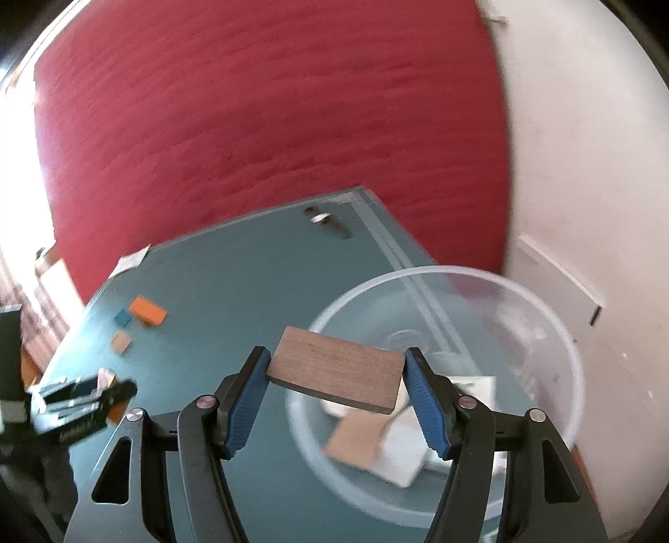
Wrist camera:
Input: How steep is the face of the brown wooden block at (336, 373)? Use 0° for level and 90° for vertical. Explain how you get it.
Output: Normal (right, down, forward): (0.01, -0.66, -0.75)
Up: (-0.18, -0.82, -0.54)
Result: 19°.
